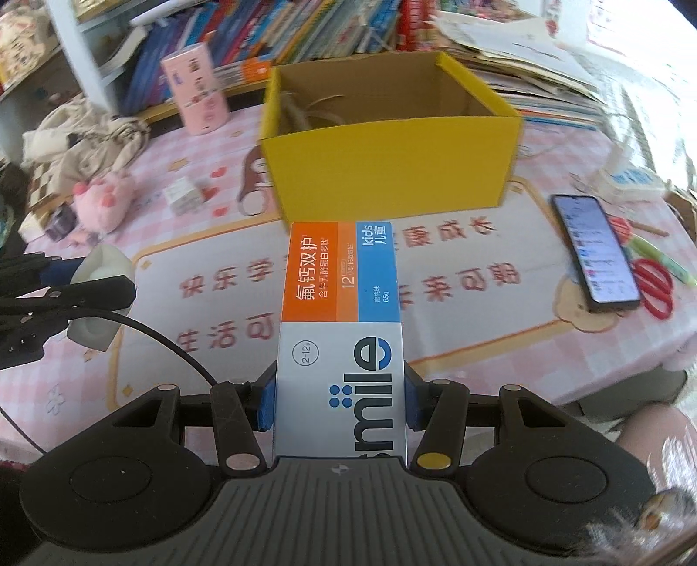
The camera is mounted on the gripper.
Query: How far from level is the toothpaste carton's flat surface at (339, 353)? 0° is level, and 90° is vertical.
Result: 6°
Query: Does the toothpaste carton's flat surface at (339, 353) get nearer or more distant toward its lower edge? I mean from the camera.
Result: Nearer
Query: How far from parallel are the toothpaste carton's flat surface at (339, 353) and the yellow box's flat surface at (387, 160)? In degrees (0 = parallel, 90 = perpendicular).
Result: 86°
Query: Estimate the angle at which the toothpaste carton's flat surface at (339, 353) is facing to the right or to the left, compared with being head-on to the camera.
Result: 2° to the left
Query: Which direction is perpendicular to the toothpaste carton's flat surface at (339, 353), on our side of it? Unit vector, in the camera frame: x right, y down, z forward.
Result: [-0.01, -0.49, -0.87]
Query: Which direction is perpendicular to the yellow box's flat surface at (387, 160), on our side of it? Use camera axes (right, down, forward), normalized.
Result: [0.14, 0.83, -0.54]
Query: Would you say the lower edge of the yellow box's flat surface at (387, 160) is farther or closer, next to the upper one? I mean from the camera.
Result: Farther
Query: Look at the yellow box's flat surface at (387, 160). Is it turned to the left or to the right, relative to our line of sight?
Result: To the right
